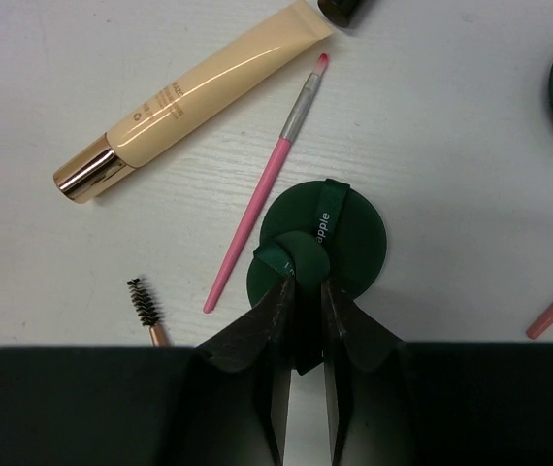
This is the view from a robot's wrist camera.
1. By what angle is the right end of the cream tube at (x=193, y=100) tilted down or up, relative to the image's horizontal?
37° up
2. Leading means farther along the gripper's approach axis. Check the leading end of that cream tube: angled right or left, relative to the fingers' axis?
right
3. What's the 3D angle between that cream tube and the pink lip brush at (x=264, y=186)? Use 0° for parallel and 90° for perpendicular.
29°
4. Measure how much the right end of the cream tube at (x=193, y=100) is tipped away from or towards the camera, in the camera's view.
6° towards the camera
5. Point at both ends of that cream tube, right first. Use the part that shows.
(x=319, y=7) and (x=65, y=196)
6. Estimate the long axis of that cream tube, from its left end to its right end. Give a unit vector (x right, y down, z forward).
(0.81, -0.57, -0.12)
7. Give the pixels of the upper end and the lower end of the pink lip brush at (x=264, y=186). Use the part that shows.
(x=326, y=55) and (x=205, y=313)
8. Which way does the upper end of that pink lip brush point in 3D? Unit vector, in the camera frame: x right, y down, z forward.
(0.42, -0.90, -0.12)
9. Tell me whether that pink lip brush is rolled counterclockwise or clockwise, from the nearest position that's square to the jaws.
clockwise
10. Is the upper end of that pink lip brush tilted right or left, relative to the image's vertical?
right
